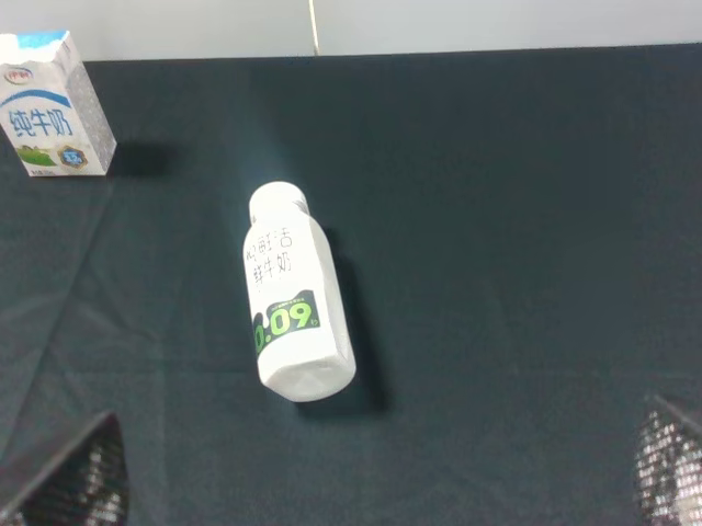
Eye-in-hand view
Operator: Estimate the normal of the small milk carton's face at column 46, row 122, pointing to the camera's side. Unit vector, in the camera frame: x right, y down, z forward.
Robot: [-0.03, 0.73, -0.69]
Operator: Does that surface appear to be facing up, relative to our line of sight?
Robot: Nope.
